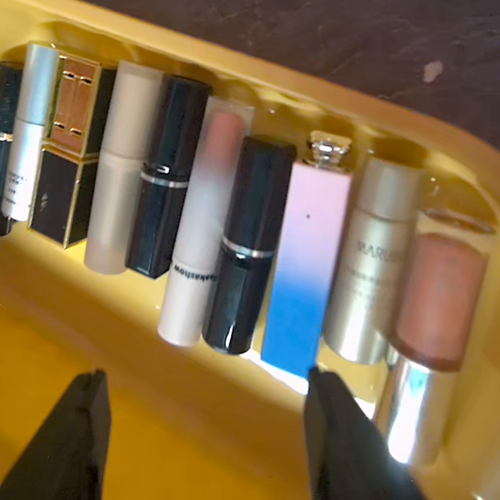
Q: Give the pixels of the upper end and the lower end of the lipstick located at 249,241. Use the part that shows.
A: 272,138 and 224,352
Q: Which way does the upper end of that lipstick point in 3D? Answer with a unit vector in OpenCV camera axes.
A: [0.23, -0.91, -0.35]
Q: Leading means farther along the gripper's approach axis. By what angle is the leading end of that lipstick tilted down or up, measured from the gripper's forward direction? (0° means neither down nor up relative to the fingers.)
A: Up by 73°
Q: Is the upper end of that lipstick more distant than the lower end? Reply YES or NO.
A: NO
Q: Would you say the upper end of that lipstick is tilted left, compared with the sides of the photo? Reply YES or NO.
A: NO
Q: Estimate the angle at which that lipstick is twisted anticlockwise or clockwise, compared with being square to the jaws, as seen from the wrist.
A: Clockwise by 12°
